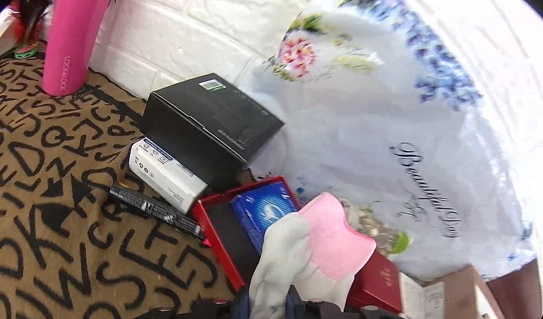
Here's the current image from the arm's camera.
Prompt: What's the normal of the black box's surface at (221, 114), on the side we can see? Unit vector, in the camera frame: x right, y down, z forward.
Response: [0.53, -0.65, -0.54]

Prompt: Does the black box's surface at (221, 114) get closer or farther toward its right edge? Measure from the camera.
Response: farther

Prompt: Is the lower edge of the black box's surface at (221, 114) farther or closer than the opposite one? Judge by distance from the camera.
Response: closer

